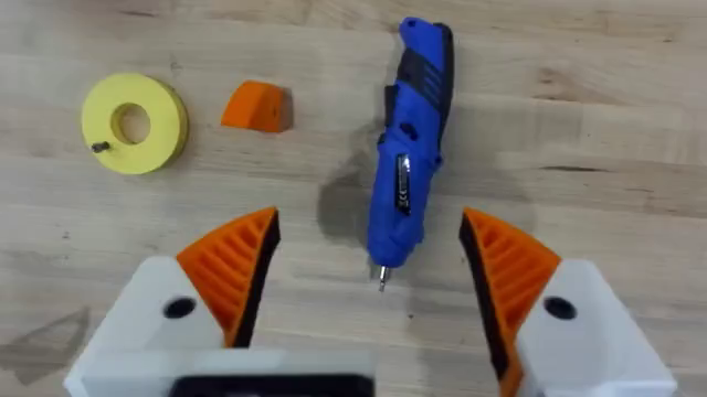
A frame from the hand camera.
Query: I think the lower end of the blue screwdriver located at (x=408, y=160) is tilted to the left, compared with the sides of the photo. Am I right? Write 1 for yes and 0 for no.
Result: 1
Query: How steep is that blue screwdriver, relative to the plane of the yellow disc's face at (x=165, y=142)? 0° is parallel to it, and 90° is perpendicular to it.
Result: 3 degrees
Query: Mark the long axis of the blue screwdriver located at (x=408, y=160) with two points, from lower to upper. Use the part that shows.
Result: (x=384, y=292) and (x=433, y=20)
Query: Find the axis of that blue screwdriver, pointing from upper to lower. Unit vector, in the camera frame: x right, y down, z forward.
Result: x=-0.17, y=0.98, z=0.08
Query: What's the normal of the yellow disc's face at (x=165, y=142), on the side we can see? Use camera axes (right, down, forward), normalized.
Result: x=-0.05, y=0.14, z=-0.99
